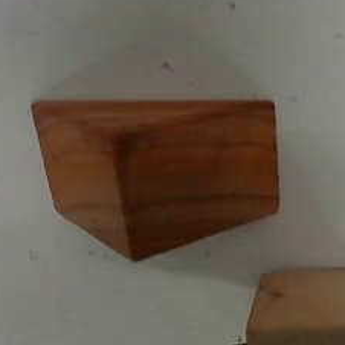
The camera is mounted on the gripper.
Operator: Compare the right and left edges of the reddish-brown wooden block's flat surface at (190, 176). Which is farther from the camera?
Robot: the right edge
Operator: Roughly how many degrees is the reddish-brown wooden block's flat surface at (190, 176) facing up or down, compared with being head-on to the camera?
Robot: down by 14°
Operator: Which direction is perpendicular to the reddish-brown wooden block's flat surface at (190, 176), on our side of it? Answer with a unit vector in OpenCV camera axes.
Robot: [0.50, 0.20, -0.84]
